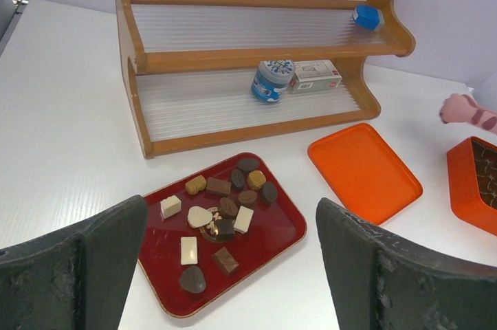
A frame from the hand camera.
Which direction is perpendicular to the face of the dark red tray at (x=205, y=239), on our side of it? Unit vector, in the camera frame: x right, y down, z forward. [0.28, -0.50, -0.82]
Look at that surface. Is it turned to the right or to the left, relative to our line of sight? right
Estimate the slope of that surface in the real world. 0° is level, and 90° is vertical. 1 deg
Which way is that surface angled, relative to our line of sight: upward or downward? up
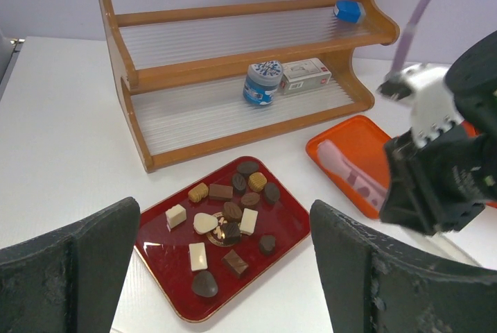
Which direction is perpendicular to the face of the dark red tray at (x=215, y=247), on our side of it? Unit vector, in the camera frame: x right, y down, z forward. [0.21, -0.56, -0.80]
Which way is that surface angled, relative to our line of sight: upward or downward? up
